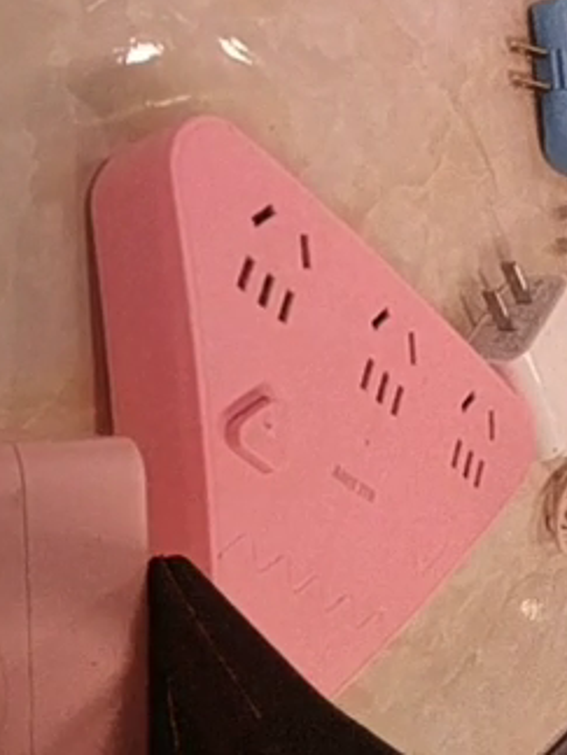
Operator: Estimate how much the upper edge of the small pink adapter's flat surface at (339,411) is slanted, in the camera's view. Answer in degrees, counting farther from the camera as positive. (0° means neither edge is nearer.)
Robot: 5
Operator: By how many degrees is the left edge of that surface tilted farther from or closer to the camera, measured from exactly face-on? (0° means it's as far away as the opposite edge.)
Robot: Closer by 49 deg
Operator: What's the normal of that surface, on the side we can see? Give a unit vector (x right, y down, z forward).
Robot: x=0.70, y=-0.08, z=-0.71
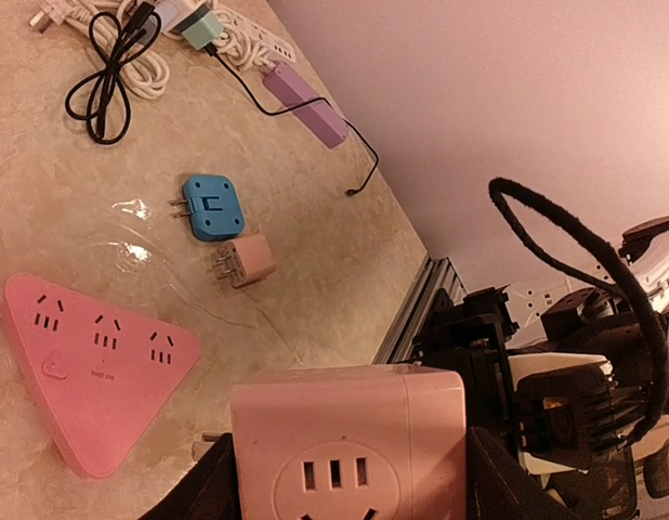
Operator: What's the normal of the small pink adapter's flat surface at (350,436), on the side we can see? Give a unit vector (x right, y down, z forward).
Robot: x=0.10, y=-0.24, z=-0.97
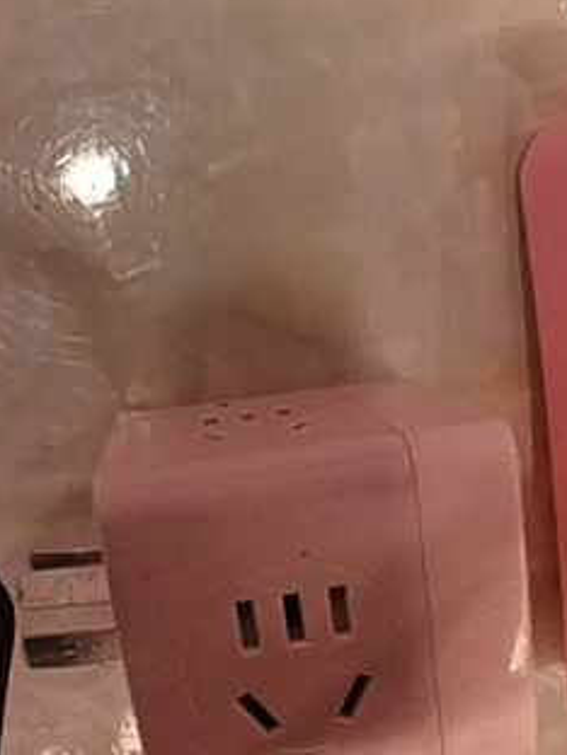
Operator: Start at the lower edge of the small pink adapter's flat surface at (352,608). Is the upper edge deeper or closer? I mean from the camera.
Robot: Closer
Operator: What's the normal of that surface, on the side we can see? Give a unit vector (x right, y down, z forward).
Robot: x=0.12, y=0.09, z=-0.99
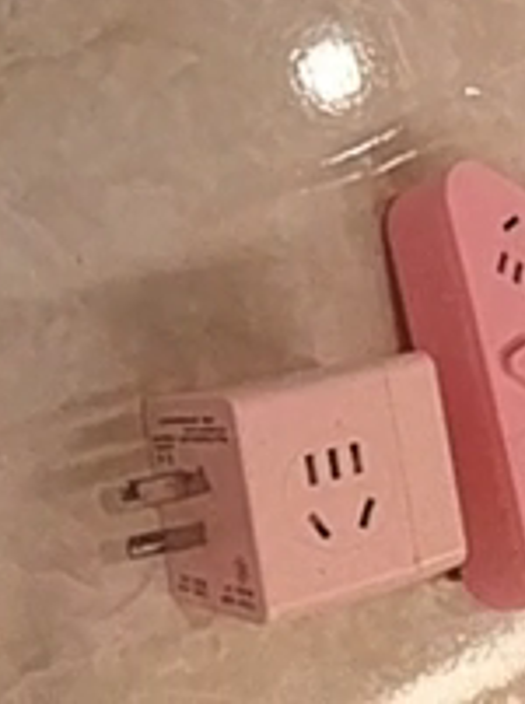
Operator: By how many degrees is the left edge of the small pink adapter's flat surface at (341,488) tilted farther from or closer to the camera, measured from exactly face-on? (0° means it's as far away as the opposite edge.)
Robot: Closer by 29 deg
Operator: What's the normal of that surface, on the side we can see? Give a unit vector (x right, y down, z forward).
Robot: x=0.43, y=-0.08, z=-0.90
